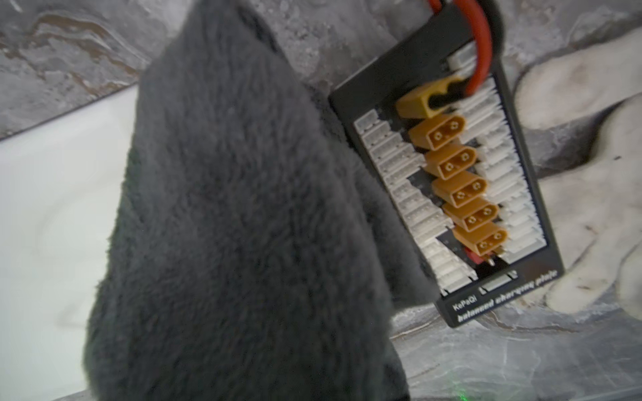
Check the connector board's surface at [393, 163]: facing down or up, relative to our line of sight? down
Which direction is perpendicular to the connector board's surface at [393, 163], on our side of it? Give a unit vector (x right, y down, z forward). [0.01, 0.31, -0.95]
